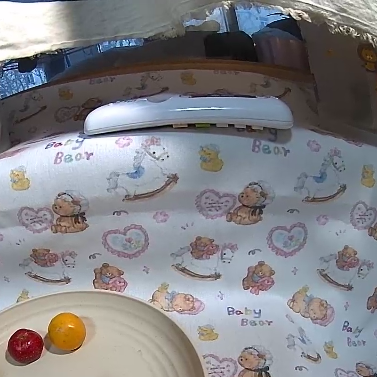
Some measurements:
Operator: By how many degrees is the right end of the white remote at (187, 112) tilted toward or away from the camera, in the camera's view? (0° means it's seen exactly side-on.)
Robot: toward by 3 degrees
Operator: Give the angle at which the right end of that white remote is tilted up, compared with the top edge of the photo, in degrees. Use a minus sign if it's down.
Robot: 2
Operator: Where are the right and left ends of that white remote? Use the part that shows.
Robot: (294, 117) and (81, 125)
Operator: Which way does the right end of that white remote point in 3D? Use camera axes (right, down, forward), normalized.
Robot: (1.00, -0.03, -0.07)
